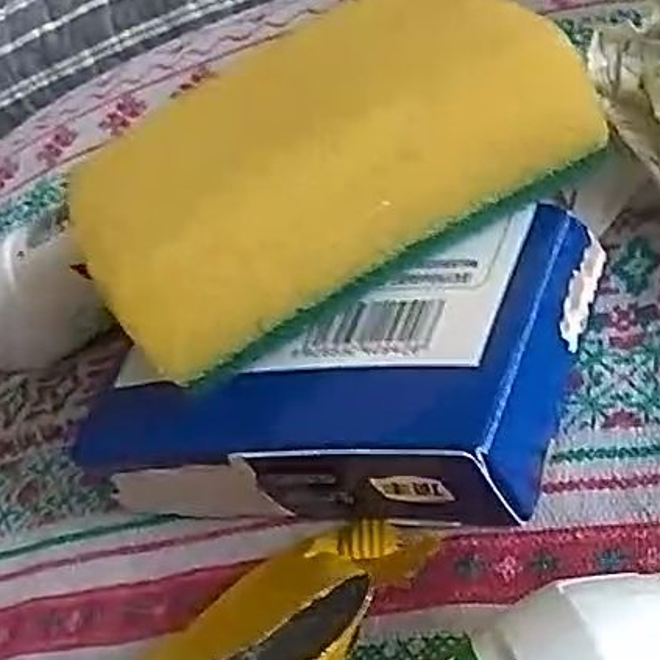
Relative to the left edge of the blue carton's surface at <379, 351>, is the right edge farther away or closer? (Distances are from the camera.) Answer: Closer.
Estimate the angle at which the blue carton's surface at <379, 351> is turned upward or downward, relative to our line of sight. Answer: 40° up.
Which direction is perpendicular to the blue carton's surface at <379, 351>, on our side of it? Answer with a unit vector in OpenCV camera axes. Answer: (-0.44, -0.61, -0.66)
